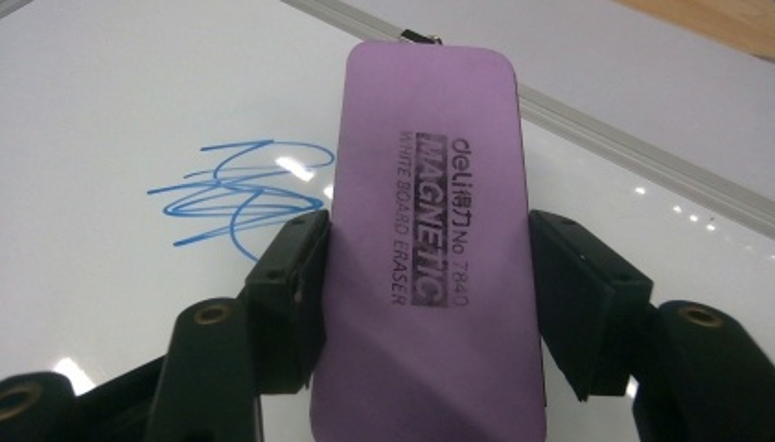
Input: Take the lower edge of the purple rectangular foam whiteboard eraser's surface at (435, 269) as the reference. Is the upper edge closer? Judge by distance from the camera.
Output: no
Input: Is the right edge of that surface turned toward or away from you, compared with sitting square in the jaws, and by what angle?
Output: 1° toward
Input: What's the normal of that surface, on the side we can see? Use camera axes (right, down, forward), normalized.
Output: [-0.02, -0.30, -0.95]
